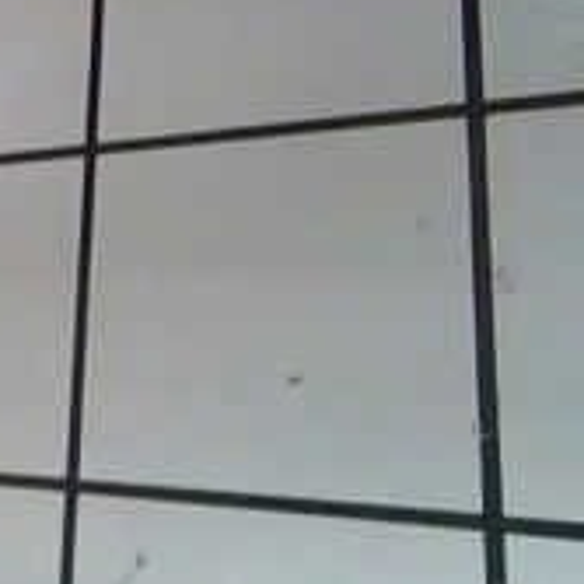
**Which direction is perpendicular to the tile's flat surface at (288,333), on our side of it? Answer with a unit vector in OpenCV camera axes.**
[-0.37, -0.25, -0.90]

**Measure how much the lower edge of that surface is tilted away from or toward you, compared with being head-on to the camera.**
14° toward me

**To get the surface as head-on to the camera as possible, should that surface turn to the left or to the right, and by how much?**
turn it 22° to the right

